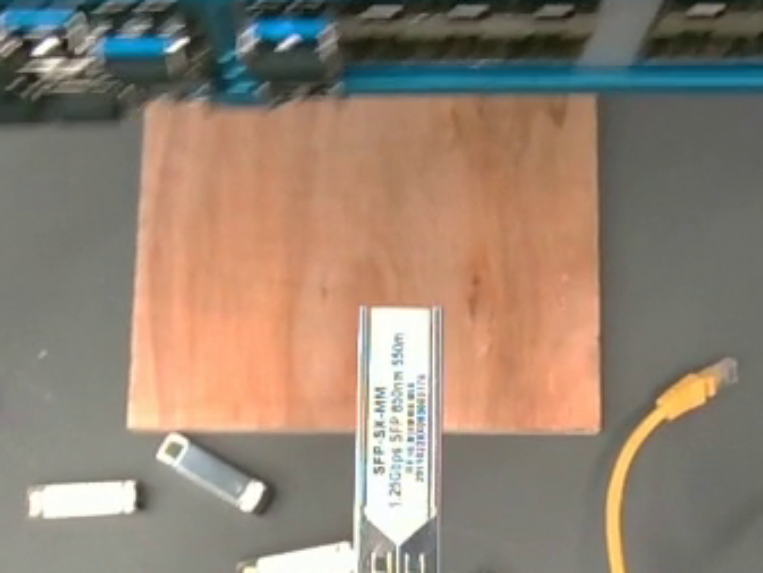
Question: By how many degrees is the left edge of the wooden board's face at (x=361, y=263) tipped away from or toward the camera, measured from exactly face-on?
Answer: 6 degrees away.

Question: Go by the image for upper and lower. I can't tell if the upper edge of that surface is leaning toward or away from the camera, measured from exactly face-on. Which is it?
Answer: Away.

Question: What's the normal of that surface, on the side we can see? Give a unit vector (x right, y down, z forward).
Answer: [-0.07, -0.31, -0.95]

